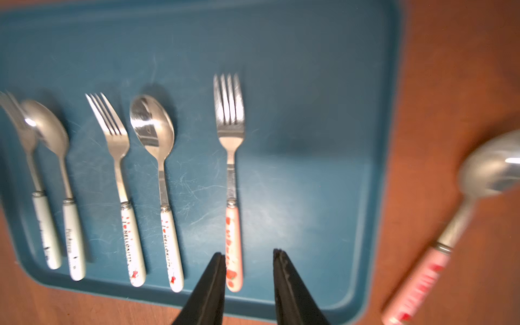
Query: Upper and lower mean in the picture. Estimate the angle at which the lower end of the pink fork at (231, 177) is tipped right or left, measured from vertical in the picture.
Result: Right by 1 degree
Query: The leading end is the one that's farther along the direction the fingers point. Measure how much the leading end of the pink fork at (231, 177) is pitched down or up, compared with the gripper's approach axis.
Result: Up by 70 degrees
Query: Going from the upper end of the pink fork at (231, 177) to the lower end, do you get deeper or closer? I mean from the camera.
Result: Deeper
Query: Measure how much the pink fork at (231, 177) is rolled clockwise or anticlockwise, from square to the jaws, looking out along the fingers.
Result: Anticlockwise by 1 degree
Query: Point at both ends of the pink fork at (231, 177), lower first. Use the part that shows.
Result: (234, 292) and (229, 73)
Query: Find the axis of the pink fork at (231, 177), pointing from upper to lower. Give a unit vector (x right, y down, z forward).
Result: x=0.00, y=0.99, z=0.13
